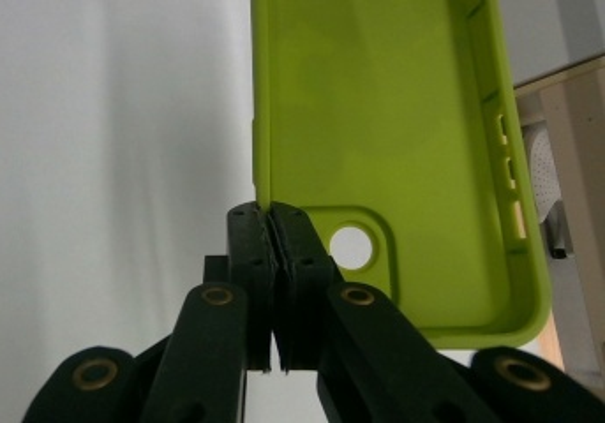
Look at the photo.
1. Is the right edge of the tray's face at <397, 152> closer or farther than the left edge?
farther
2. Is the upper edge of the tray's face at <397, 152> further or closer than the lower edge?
further
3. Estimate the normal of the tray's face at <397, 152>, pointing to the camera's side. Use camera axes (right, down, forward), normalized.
x=0.15, y=-0.17, z=-0.97
